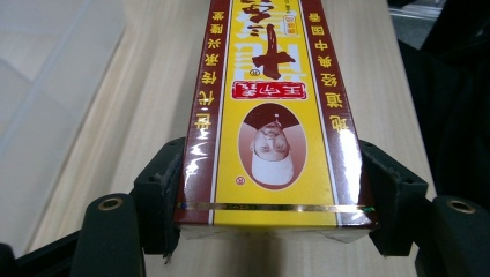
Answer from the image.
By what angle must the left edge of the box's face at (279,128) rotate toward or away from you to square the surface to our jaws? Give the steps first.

Normal (right, down, forward): x=0.02, y=-0.51, z=-0.86
Line between the fingertips: x=1.00, y=0.00, z=0.00
Result: turn it 1 deg away from me

